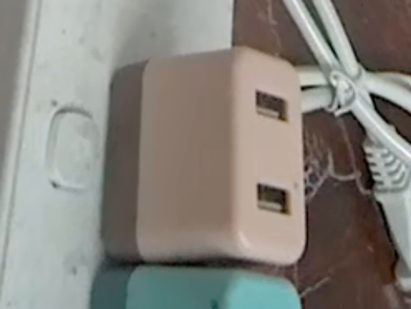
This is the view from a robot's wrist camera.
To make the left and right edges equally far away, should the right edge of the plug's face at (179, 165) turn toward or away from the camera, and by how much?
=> Turn it away from the camera by 43°
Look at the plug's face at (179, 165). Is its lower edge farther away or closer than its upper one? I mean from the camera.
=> Closer
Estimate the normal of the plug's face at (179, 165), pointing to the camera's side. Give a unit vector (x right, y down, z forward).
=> (-0.66, -0.17, -0.73)
